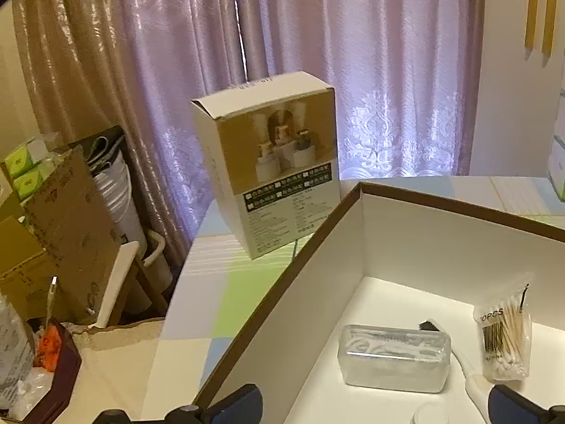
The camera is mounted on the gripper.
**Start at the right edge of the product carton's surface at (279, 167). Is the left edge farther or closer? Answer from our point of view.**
Closer.

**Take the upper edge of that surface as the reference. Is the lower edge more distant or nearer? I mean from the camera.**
More distant.

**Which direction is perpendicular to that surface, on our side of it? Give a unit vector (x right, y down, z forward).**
x=0.41, y=0.44, z=-0.80

